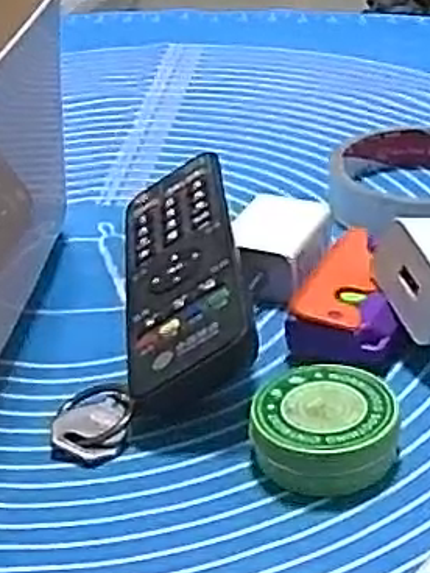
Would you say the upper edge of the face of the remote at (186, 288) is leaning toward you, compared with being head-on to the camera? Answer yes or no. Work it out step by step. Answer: Normal (right, down, forward): (-0.53, -0.72, -0.45)
Result: no
